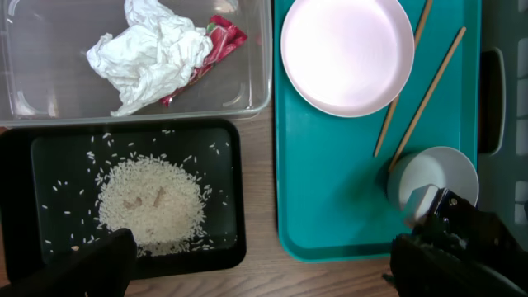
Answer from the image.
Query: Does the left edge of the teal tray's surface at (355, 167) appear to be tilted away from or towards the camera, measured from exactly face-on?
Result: towards the camera
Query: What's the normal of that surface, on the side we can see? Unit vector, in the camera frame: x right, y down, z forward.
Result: x=0.12, y=0.06, z=-0.99
